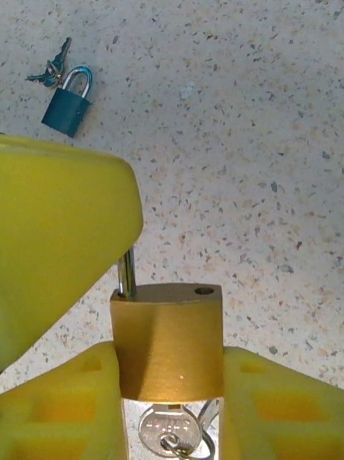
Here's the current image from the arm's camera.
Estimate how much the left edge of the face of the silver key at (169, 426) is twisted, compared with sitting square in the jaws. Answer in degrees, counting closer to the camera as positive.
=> -13
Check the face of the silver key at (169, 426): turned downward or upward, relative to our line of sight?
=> down
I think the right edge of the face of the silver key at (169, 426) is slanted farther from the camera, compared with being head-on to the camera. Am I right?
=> no
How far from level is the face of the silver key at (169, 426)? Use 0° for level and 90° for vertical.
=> 30 degrees
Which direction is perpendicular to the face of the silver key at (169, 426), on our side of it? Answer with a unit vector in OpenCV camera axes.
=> (-0.22, 0.35, -0.91)
